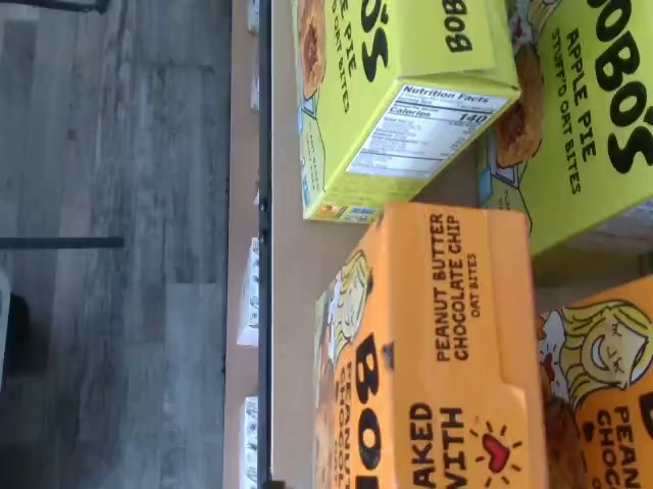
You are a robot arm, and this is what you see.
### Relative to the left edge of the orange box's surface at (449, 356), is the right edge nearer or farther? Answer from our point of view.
Farther

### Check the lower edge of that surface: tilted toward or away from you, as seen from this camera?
Toward

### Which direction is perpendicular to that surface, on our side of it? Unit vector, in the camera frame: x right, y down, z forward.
(0.11, -0.31, -0.94)

